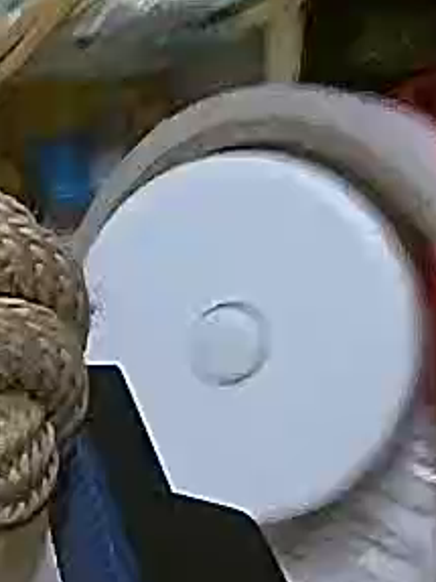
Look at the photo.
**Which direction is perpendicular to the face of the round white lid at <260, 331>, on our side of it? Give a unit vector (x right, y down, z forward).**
(-0.35, -0.02, -0.94)

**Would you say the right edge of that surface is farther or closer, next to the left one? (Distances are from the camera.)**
Closer.

